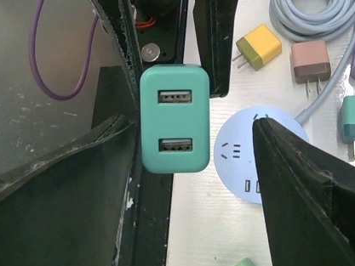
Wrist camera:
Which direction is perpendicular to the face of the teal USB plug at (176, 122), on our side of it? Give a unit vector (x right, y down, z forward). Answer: x=-0.02, y=0.21, z=-0.98
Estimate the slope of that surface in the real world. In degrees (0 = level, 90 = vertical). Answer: 31°
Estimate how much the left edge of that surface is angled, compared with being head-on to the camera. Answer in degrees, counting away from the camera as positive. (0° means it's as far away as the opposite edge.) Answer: 1
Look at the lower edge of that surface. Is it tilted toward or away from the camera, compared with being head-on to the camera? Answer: away
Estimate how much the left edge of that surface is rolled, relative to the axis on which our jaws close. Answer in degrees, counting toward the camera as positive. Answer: 2
